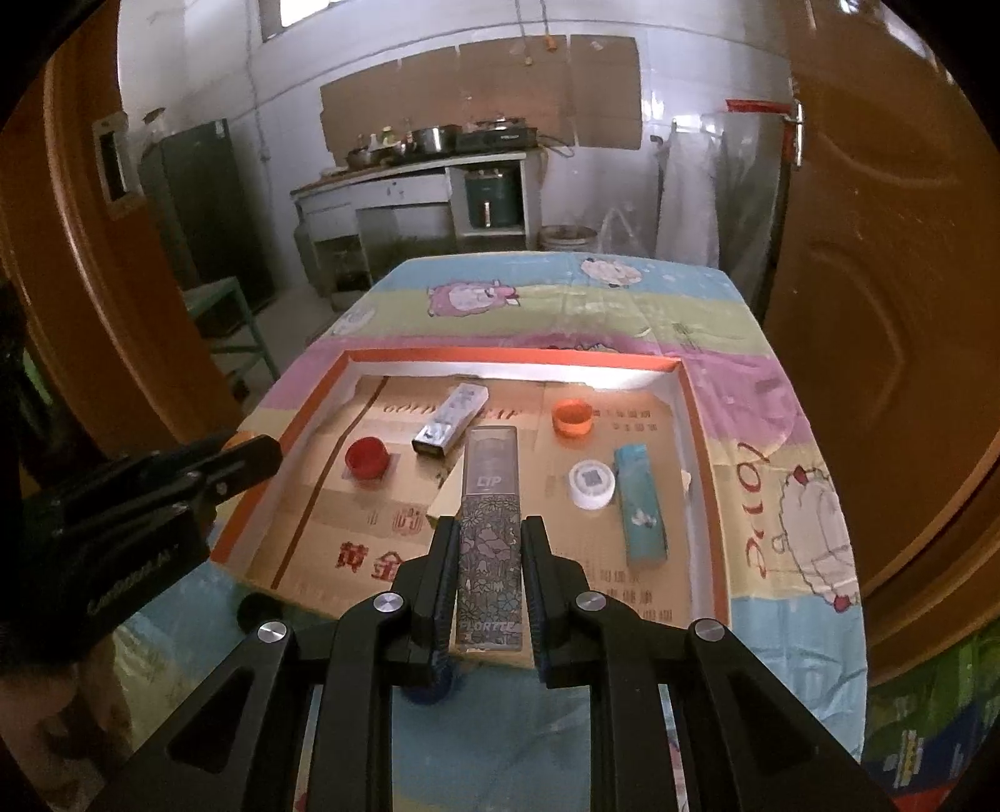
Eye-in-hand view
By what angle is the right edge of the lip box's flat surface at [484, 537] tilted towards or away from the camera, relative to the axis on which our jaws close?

2° towards

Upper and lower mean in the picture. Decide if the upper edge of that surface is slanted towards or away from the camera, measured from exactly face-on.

away

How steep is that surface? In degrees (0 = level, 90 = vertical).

7°

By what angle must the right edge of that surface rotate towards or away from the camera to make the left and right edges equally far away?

turn it 4° away from the camera

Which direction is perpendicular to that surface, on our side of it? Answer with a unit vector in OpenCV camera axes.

[-0.03, -0.67, -0.74]

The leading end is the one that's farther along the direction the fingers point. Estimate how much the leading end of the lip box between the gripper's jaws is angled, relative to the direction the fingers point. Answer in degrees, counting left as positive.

-1

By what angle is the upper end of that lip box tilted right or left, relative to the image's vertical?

2° right

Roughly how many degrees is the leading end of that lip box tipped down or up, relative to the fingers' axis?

37° up

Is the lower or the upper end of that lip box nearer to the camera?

lower

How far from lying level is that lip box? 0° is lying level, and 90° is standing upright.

7°

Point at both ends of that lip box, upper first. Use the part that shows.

[493, 425] and [487, 652]

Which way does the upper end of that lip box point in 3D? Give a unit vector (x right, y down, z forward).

[0.01, -0.75, 0.66]

